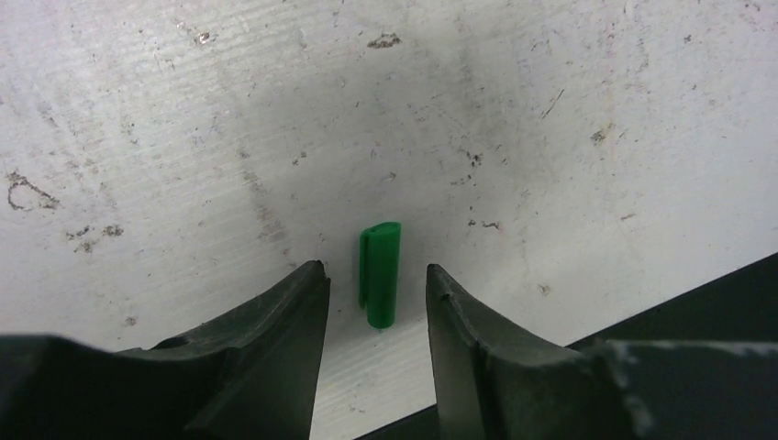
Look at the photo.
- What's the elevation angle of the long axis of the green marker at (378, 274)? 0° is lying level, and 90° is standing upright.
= 4 degrees
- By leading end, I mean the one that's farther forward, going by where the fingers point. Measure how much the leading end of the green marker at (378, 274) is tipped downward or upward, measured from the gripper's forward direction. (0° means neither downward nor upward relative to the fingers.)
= 62 degrees upward
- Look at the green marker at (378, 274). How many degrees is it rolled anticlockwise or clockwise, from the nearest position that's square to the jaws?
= 2 degrees clockwise
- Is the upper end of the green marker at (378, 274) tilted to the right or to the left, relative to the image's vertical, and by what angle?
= 2 degrees to the right
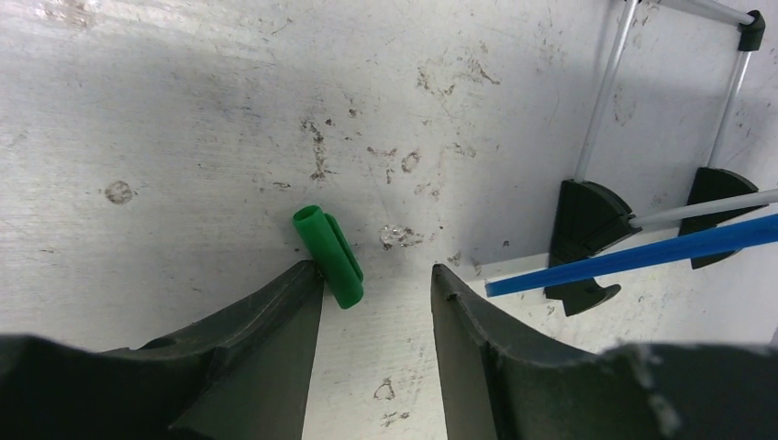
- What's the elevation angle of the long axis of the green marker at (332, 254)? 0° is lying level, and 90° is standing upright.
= 3 degrees
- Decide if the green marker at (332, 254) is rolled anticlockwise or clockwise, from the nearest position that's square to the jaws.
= Anticlockwise
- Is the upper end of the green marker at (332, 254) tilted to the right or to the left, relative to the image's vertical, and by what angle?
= 29 degrees to the left
